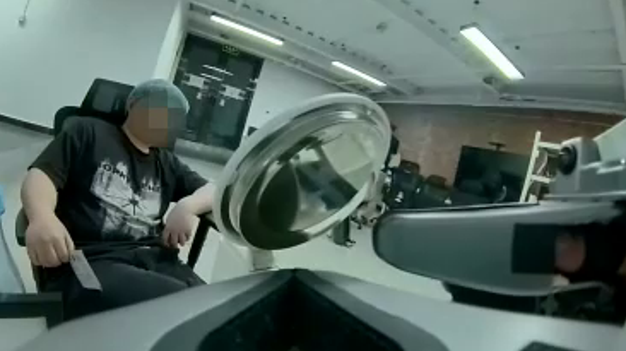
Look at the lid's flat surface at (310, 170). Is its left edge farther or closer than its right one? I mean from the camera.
closer
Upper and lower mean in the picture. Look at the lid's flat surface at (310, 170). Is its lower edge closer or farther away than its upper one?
farther away
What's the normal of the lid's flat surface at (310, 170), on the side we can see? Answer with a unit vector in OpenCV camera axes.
x=0.55, y=0.58, z=-0.61
